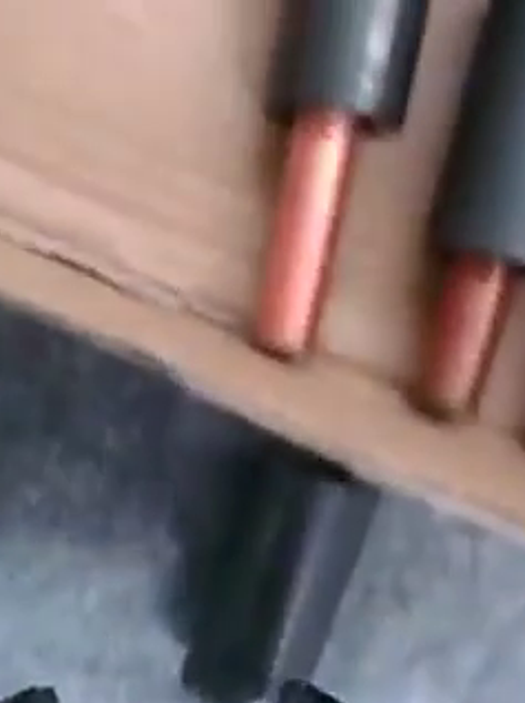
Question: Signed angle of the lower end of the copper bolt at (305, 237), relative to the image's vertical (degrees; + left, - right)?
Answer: 11

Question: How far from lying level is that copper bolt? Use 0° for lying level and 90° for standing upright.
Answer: 0 degrees

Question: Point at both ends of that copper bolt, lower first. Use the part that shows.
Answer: (282, 355) and (330, 110)

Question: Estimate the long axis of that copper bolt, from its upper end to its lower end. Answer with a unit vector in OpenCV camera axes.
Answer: x=-0.19, y=0.98, z=0.01

